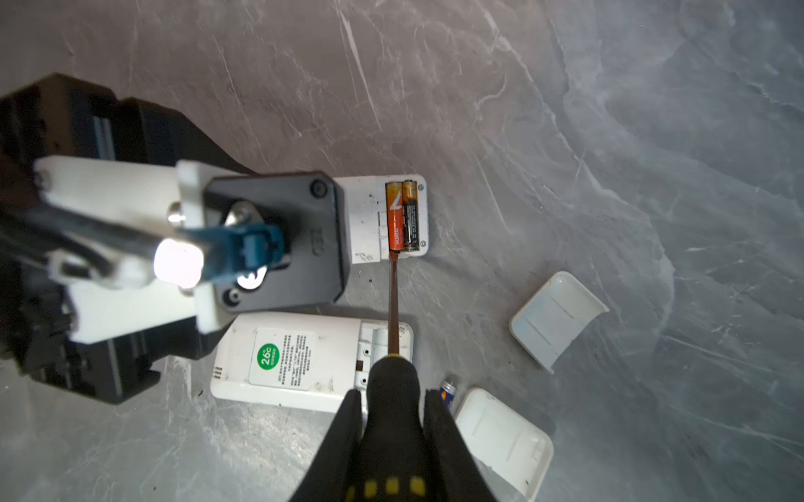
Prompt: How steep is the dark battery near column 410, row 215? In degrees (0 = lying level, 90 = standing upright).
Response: 21°.

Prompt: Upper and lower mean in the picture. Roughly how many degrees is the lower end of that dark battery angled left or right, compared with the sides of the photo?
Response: Right by 2°.

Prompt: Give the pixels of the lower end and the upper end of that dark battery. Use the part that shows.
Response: column 411, row 250 and column 409, row 180

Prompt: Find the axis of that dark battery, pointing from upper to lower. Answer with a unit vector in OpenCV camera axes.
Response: (0.04, 0.99, 0.12)

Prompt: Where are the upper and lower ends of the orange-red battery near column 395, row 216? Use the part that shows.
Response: column 393, row 181 and column 397, row 250

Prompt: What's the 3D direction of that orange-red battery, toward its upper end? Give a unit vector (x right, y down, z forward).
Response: (-0.05, -1.00, -0.06)

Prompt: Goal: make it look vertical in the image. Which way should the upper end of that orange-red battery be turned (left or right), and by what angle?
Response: Turn it right by 3°.

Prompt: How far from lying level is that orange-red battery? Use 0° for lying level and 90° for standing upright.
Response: 18°.

